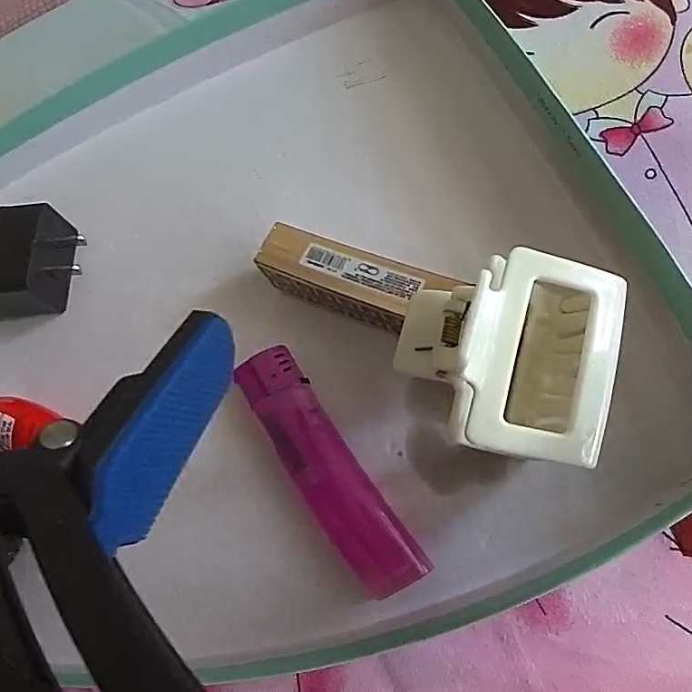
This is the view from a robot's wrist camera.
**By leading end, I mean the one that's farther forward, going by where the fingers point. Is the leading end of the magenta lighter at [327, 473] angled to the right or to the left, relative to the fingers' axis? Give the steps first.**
Ends: upper [260, 350]; lower [403, 589]
Axis, lower to upper (right, down, forward): [-0.47, -0.83, 0.30]
Fingers: [0.18, -0.57, 0.80]
Result: to the left

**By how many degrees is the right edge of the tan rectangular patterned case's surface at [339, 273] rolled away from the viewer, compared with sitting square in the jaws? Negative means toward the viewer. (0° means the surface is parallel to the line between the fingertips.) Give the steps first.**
Normal (right, down, forward): [-0.26, -0.29, -0.92]
Line between the fingertips: [0.98, 0.04, -0.20]
Result: -5

